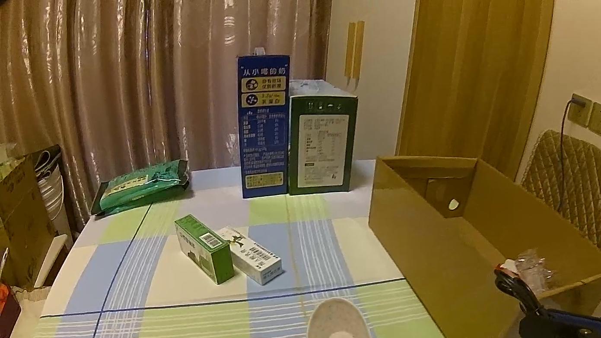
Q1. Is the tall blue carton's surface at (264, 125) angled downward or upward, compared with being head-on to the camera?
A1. Downward.

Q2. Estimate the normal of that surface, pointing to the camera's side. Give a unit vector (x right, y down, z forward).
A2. (0.20, 0.37, -0.91)

